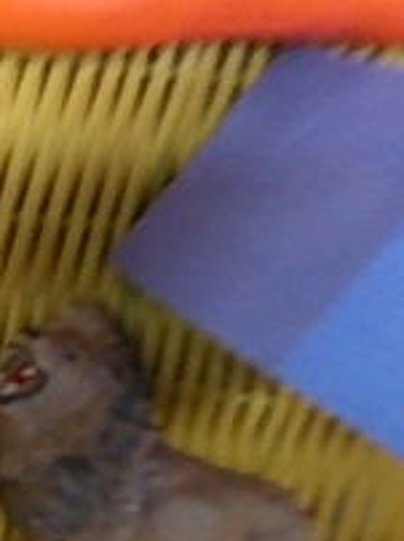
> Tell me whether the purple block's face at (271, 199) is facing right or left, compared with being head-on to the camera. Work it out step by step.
Normal (right, down, forward): x=-0.62, y=-0.50, z=-0.60
Result: left
